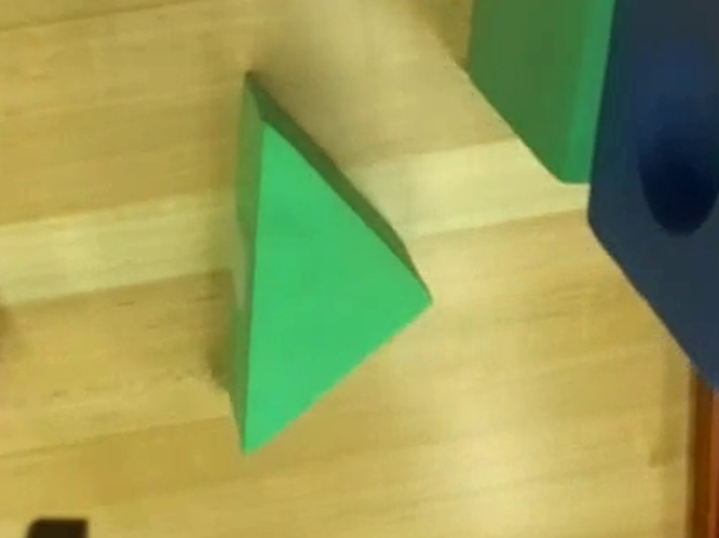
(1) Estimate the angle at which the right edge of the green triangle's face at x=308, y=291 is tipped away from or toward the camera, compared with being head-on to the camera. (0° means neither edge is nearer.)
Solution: Away by 11 deg.
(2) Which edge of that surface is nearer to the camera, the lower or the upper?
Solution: Upper.
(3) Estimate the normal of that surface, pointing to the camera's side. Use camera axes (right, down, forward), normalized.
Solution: x=0.21, y=0.44, z=-0.87
